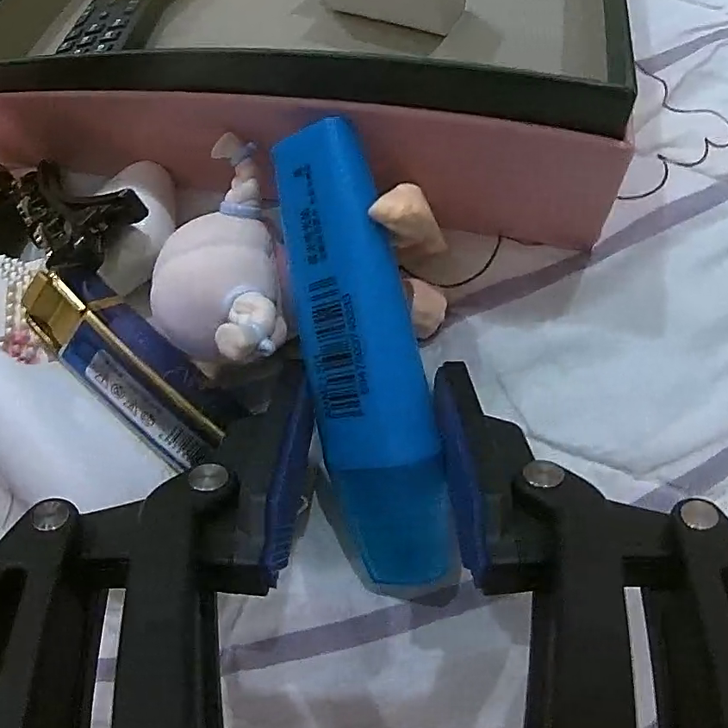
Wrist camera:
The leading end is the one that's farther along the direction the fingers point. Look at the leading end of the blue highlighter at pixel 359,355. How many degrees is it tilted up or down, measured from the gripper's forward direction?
58° up
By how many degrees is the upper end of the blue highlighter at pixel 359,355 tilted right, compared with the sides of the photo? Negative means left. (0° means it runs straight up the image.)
-12
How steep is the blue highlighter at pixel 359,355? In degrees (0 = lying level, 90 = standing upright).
13°
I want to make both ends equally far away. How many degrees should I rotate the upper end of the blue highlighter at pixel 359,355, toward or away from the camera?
Turn it 6° toward the camera
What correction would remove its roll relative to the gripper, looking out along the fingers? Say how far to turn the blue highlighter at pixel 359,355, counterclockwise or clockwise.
Turn it 14° clockwise
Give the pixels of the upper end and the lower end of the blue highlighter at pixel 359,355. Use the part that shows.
311,120 and 411,587
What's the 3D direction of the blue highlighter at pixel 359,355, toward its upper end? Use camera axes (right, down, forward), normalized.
(-0.21, -0.98, 0.07)
